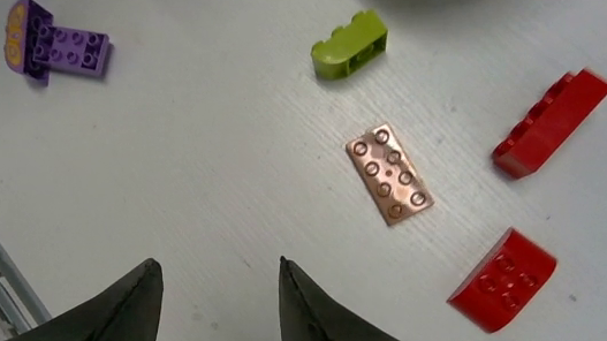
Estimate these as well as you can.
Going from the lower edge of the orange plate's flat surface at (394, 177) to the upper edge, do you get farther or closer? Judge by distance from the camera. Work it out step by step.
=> Normal (right, down, forward): x=-0.16, y=-0.16, z=-0.97
Result: farther
